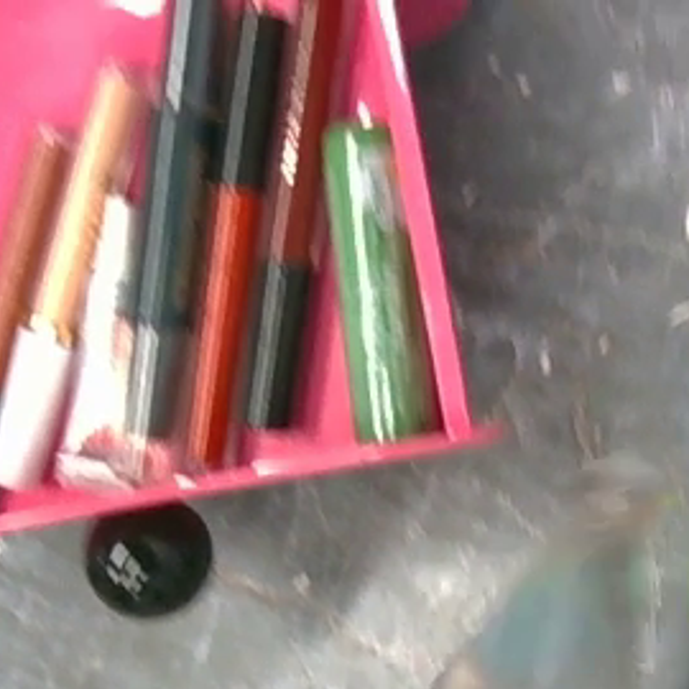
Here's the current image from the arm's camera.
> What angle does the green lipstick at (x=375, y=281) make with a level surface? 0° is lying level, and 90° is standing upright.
14°
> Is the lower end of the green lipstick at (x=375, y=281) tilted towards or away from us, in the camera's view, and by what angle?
9° towards
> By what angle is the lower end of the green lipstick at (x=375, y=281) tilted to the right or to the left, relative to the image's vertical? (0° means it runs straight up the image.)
8° right
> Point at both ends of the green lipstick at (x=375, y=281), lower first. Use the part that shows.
(x=396, y=440) and (x=351, y=109)
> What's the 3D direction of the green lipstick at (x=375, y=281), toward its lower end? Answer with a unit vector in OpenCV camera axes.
[0.13, 0.99, -0.11]
